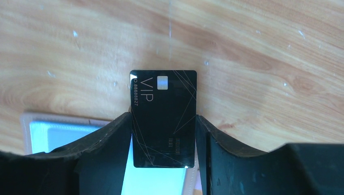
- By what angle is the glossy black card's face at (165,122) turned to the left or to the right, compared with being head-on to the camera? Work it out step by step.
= Normal (right, down, forward): (0.03, 0.16, -0.99)
Result: 0 degrees
